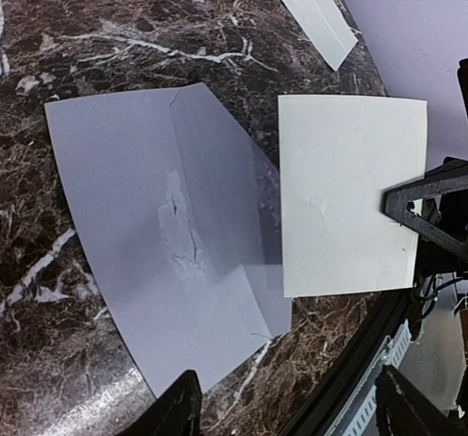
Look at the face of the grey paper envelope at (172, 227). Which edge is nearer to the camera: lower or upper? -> The lower edge.
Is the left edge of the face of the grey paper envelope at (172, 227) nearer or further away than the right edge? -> Nearer.
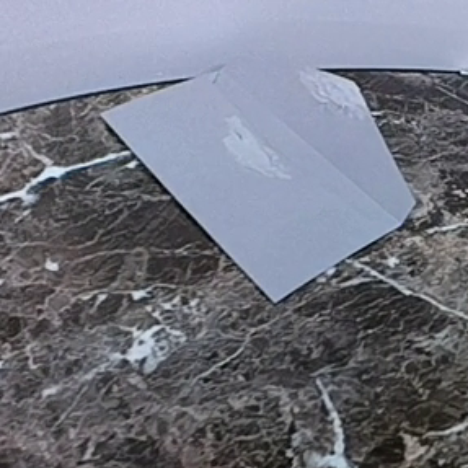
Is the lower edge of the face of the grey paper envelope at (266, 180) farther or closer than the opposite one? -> Closer.
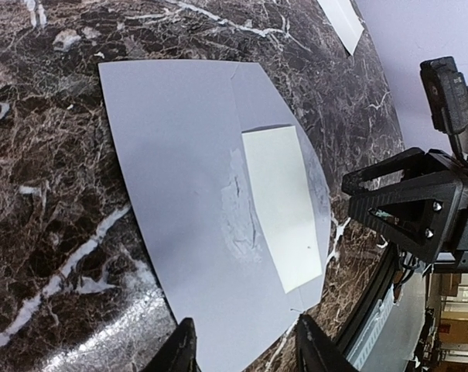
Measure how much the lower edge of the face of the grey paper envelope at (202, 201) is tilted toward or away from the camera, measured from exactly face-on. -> 3° toward the camera.
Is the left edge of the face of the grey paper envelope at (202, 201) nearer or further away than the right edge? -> Nearer.
